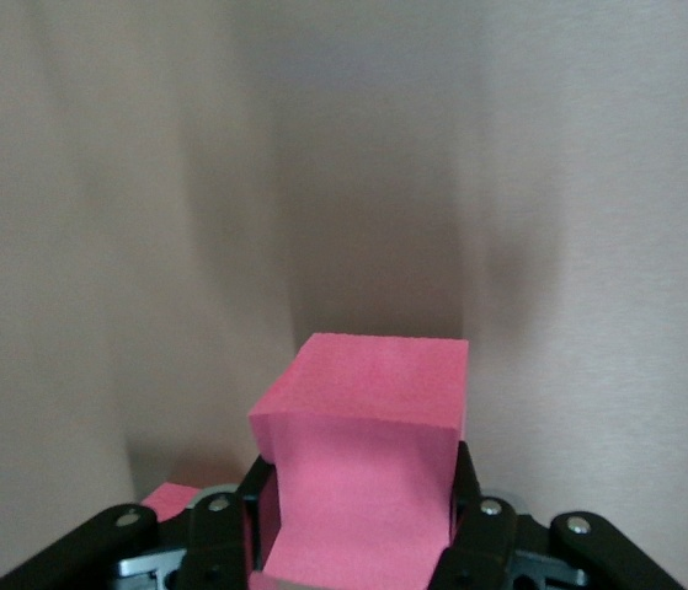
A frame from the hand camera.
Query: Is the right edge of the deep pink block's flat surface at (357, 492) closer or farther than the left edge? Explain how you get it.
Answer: Normal (right, down, forward): (-0.25, 0.30, -0.92)
Result: Closer
